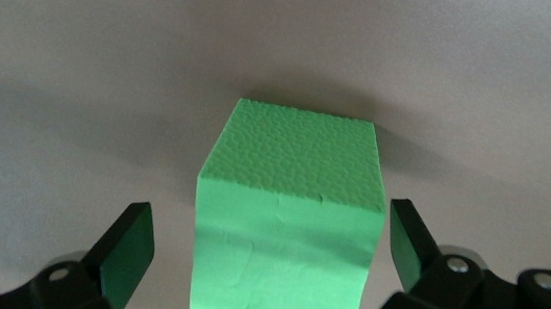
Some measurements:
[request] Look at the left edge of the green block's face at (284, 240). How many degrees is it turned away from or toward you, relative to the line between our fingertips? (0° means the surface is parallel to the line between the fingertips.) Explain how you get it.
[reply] Normal (right, down, forward): [-0.13, 0.49, -0.86]
Line between the fingertips: [1.00, -0.01, -0.05]
Result: away by 5°
